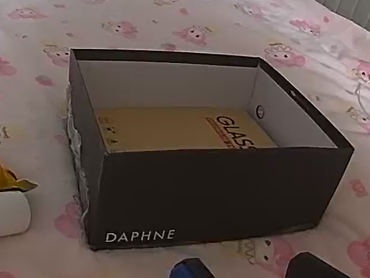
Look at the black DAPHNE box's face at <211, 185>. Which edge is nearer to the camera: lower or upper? Upper.
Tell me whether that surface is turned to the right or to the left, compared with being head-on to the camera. Right.
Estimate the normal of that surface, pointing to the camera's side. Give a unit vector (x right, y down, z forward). x=0.35, y=0.50, z=-0.79
